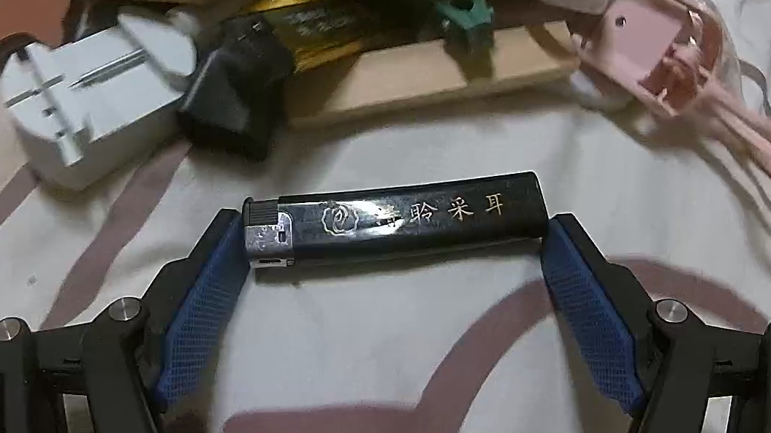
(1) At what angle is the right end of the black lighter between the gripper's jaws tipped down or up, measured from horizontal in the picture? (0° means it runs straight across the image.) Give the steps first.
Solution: Ends: right (546, 200); left (243, 235)
Result: up by 7 degrees
